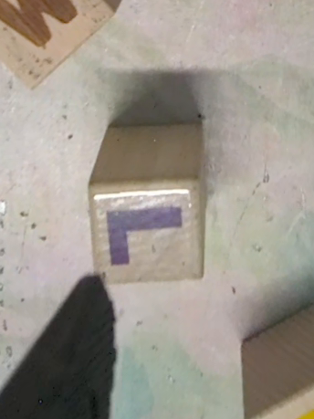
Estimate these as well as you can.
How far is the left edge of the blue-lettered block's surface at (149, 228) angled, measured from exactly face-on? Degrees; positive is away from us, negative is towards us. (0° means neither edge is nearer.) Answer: 4
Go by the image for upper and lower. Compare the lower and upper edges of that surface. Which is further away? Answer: lower
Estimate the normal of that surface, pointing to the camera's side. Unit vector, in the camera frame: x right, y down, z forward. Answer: (-0.05, 0.56, -0.83)
